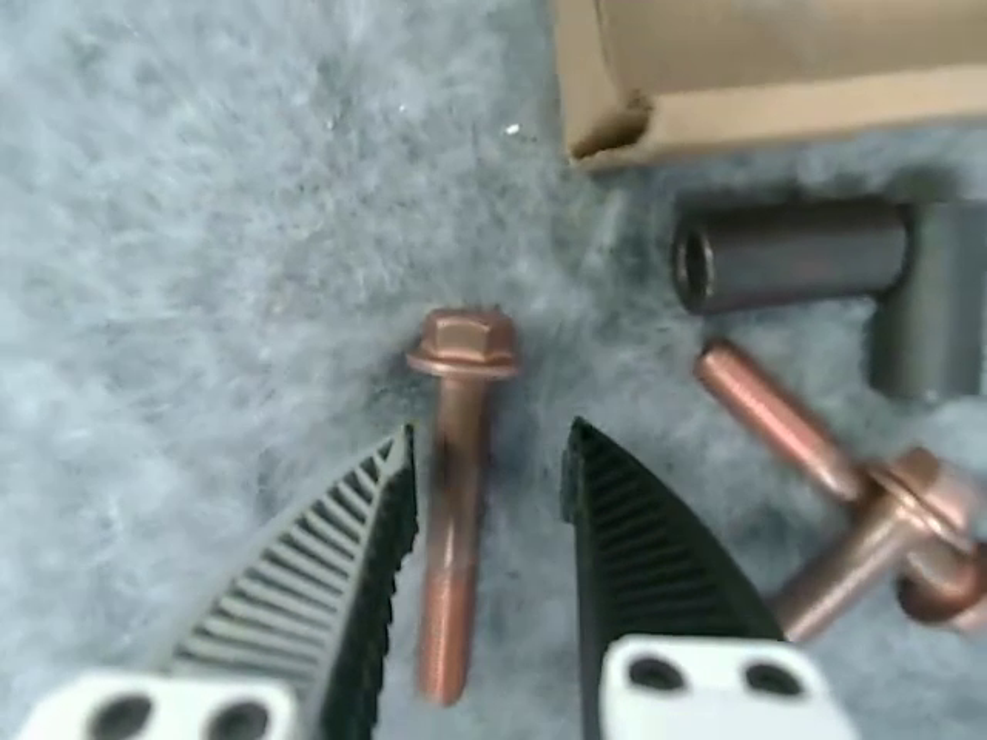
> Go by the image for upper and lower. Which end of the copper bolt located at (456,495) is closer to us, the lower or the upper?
upper
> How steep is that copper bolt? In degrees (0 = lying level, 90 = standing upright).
4°
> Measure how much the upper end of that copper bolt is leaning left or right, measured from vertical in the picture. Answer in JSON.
{"direction": "right", "degrees": 4}
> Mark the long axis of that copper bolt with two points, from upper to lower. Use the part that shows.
(471,306) and (440,705)
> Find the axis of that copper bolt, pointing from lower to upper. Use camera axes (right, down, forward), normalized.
x=0.08, y=-0.99, z=-0.12
